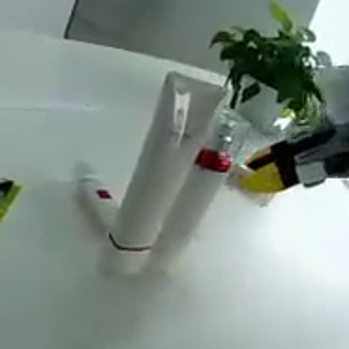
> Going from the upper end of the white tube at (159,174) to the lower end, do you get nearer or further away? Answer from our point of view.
further away
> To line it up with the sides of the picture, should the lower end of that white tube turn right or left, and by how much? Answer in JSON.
{"turn": "right", "degrees": 24}
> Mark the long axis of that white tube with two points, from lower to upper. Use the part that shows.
(114,270) and (201,76)
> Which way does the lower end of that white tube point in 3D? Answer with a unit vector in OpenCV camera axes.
[-0.40, 0.84, 0.36]
